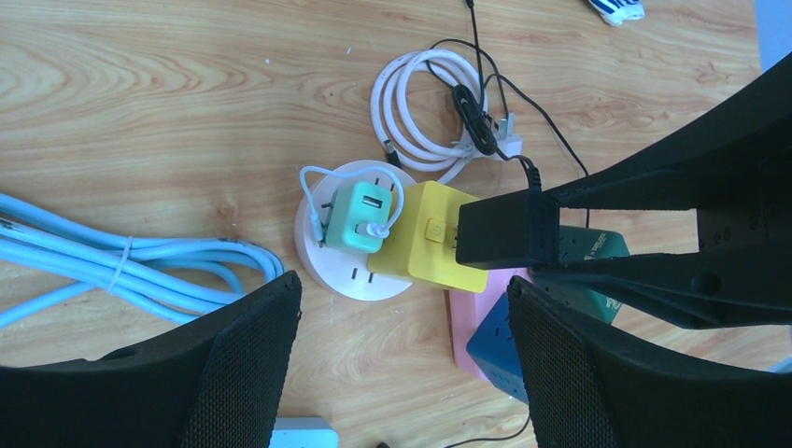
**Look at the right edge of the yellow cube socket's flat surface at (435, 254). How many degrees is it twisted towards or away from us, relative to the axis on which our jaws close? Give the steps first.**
Normal (right, down, forward): x=0.44, y=-0.05, z=-0.90
Line between the fingertips: x=1.00, y=0.02, z=-0.03
Result: Away by 27 deg.

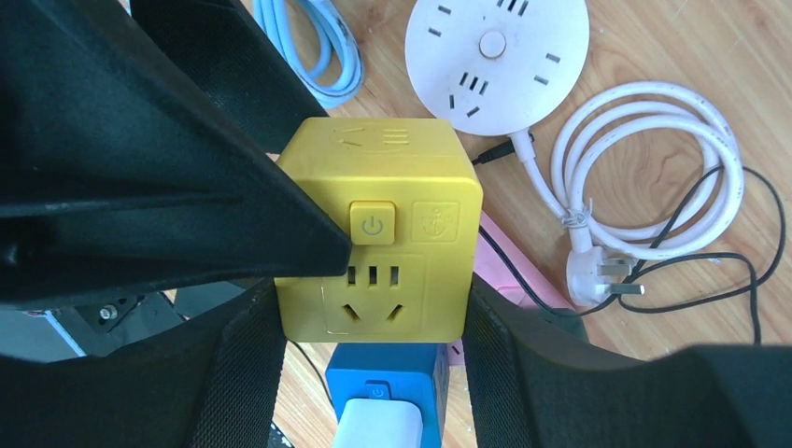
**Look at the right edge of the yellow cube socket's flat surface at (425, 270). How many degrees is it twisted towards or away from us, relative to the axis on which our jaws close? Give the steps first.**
Normal (right, down, forward): x=0.01, y=0.47, z=-0.88
Line between the fingertips: x=1.00, y=0.00, z=0.01
Result: 0 deg.

